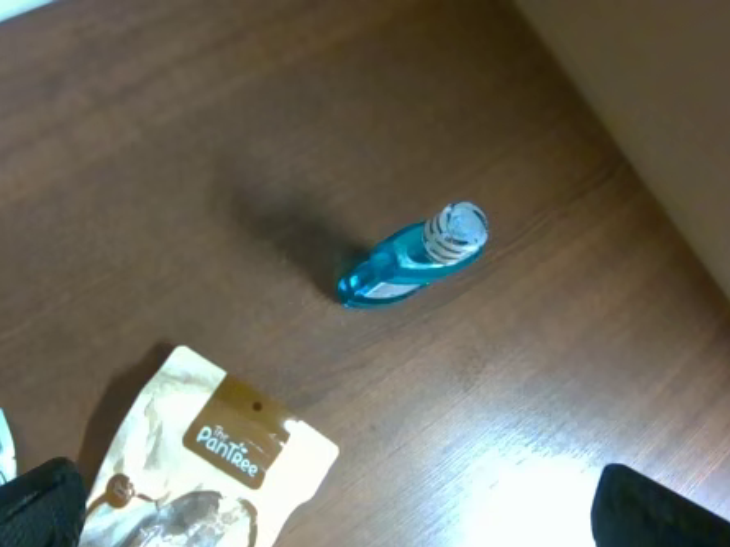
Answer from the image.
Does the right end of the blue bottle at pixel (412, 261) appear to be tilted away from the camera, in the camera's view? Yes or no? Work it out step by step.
Ends: right (487, 221); left (340, 300)
Axis, left to right (right, down, forward): (0.45, -0.26, -0.85)
Result: No.

